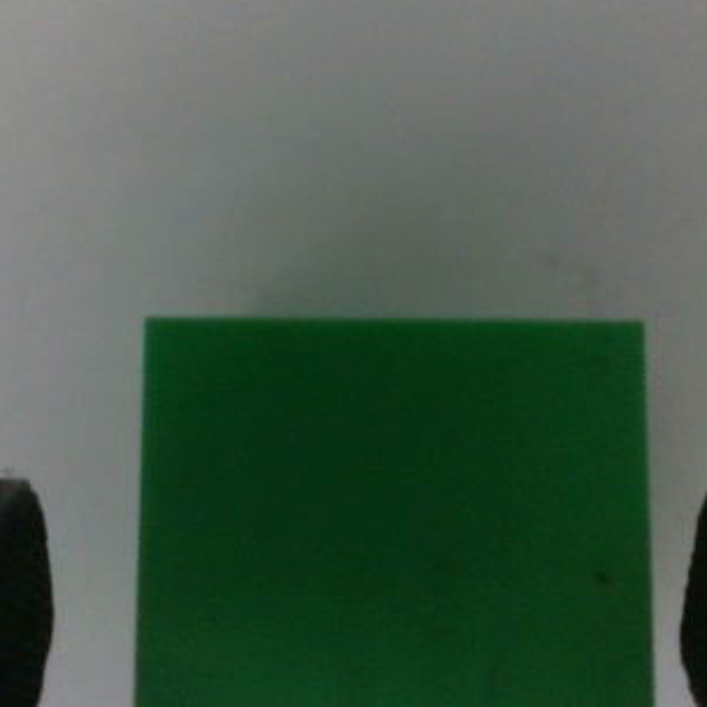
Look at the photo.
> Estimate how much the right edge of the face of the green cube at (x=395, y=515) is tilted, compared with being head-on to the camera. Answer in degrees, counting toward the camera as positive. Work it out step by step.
Normal (right, down, forward): [0.04, -0.03, -1.00]
Result: -4
